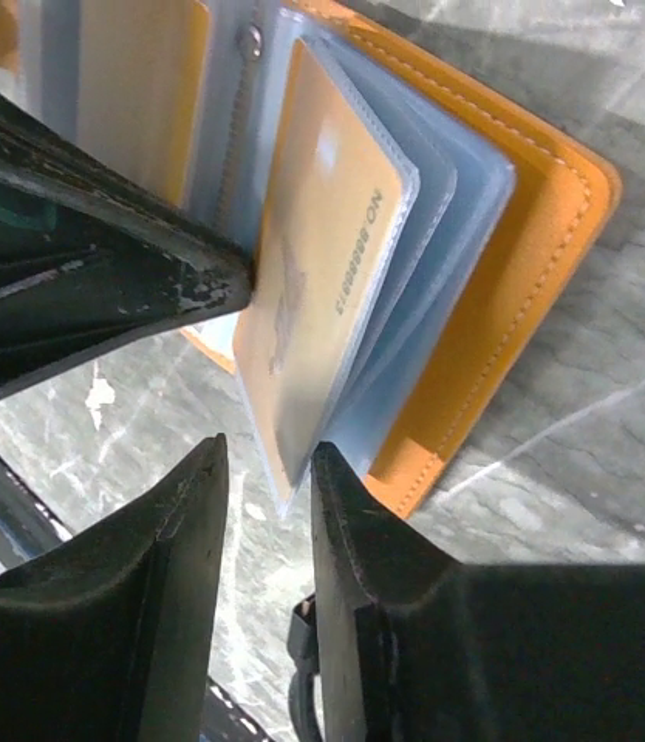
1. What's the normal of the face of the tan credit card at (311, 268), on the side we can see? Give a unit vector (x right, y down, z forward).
[-0.91, 0.07, -0.41]
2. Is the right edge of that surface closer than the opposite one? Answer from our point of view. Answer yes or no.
Yes.
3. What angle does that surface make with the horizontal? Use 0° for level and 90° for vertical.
31 degrees.
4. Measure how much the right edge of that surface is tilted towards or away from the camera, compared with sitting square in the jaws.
Towards the camera by 68 degrees.
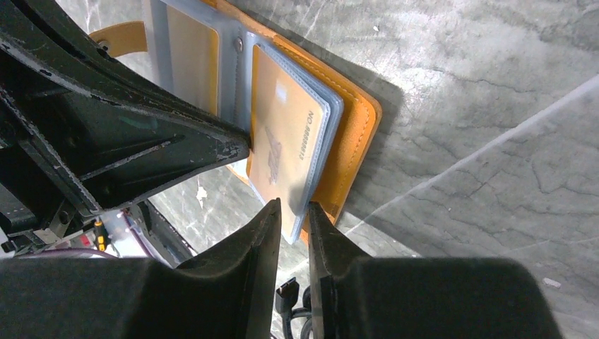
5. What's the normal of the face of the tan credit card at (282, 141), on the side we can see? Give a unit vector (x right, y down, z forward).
[-0.81, 0.30, -0.51]
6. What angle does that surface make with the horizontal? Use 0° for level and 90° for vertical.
12 degrees.
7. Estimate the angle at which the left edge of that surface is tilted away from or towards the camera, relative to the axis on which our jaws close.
Away from the camera by 53 degrees.
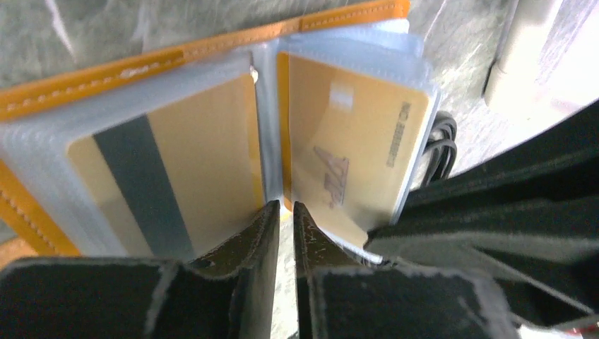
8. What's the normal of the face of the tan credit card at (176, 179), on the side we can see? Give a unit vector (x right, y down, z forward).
[0.70, 0.47, -0.53]
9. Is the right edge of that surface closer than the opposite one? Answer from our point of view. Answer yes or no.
No.
